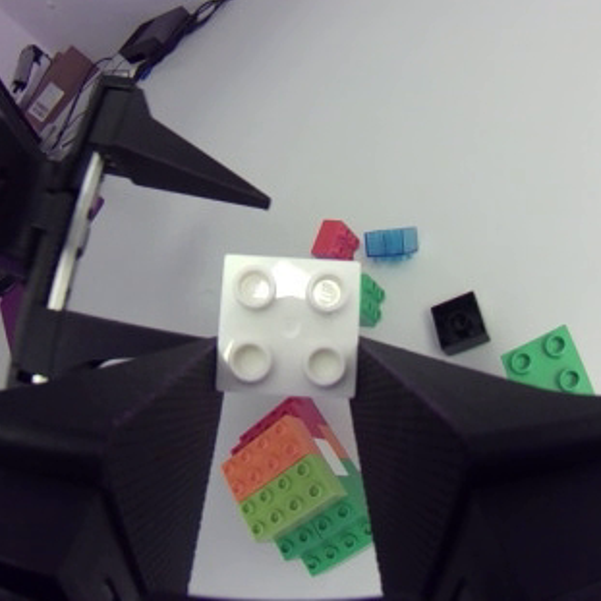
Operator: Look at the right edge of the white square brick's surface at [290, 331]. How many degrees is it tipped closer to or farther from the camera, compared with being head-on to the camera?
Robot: 2° farther from the camera.
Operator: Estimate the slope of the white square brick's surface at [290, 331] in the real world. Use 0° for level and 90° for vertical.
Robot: 44°.
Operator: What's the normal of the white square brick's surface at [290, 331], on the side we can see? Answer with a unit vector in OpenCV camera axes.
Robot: (0.06, 0.01, -1.00)
